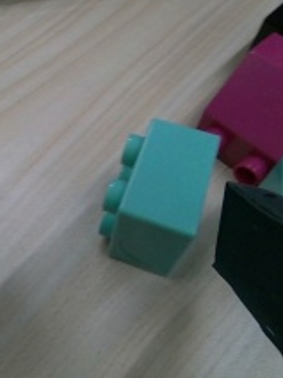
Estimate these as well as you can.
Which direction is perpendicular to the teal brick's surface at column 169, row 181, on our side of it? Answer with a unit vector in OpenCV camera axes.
(0.20, -0.46, -0.87)
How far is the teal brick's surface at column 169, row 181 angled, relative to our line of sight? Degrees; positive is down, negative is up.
-29
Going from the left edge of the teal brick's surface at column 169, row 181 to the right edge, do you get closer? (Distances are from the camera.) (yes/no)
No.
